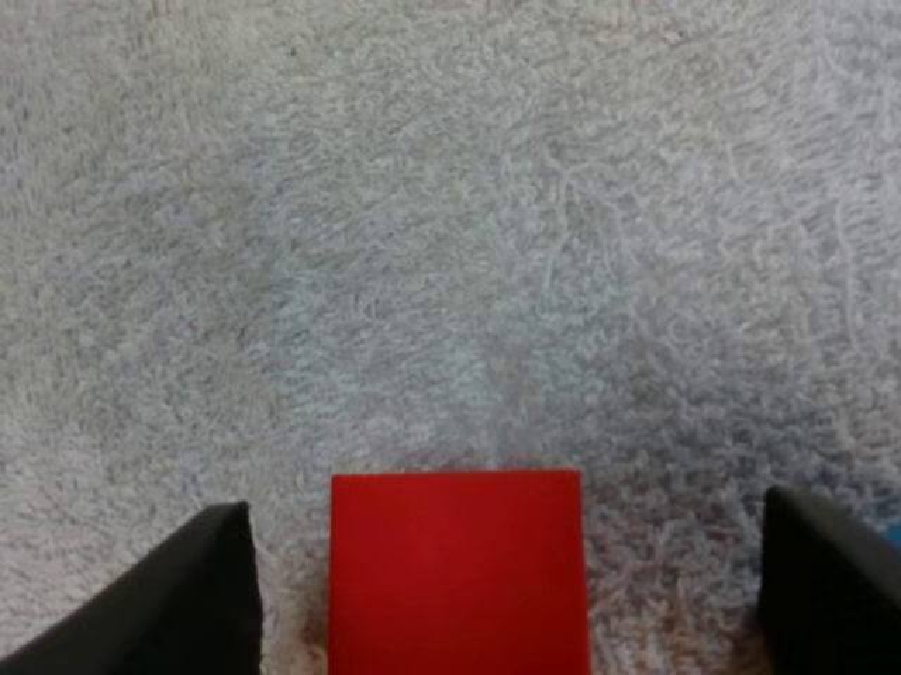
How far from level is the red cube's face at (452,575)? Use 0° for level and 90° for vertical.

5 degrees

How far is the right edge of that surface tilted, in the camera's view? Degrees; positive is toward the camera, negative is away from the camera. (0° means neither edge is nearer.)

4

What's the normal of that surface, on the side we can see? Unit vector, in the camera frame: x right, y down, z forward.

(-0.07, -0.32, -0.95)

